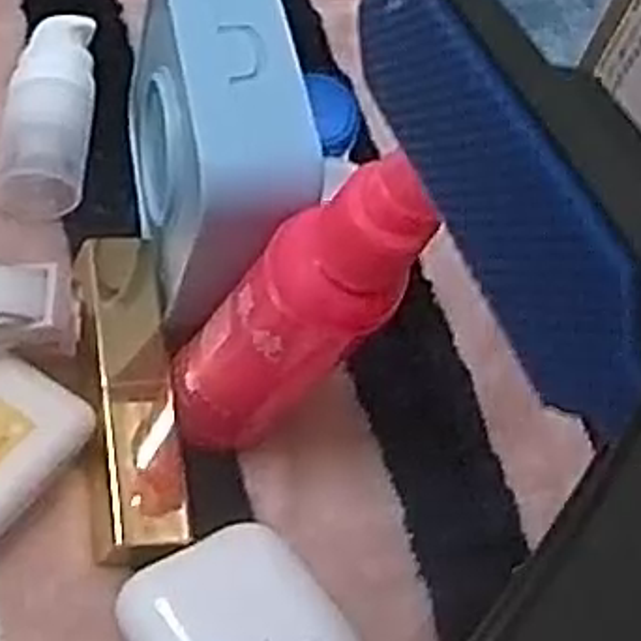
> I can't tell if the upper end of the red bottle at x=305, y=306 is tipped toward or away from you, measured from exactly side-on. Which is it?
Toward.
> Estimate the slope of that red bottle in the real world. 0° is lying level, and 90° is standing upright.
78 deg.
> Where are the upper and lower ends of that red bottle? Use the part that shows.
x=418, y=166 and x=182, y=437
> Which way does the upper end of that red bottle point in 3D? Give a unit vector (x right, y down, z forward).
[0.45, -0.53, -0.72]
